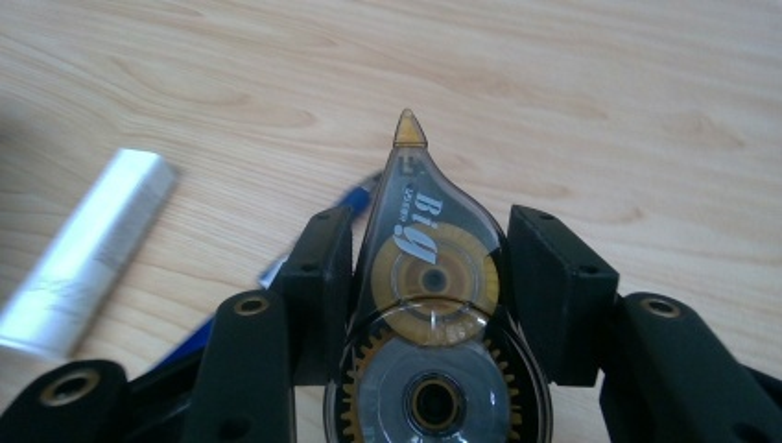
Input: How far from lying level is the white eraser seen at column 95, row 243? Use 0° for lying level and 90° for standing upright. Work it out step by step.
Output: Ends: upper column 153, row 152; lower column 25, row 351
Axis, lower to upper (right, down, forward): x=0.14, y=-0.82, z=0.55
Up: x=-0.01, y=-0.52, z=-0.86
Result: 3°
